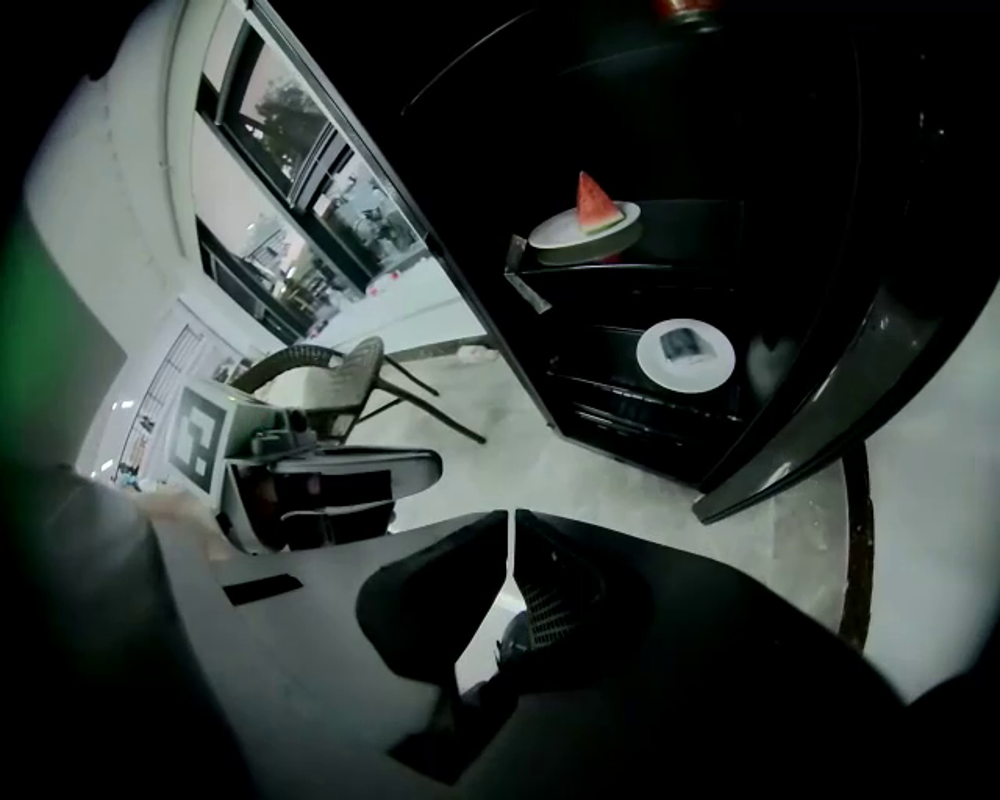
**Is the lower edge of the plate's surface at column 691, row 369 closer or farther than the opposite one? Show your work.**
Normal (right, down, forward): x=-0.56, y=-0.43, z=-0.71
Result: closer

